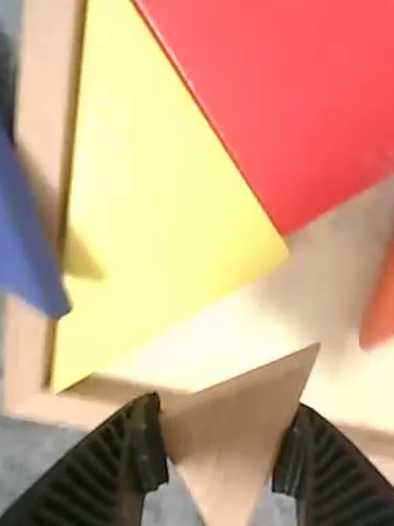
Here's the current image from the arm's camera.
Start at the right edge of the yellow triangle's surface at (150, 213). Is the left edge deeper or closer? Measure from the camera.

Deeper.

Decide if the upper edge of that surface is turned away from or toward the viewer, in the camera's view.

Toward.

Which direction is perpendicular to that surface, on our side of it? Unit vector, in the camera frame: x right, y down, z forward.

x=-0.12, y=0.37, z=-0.92

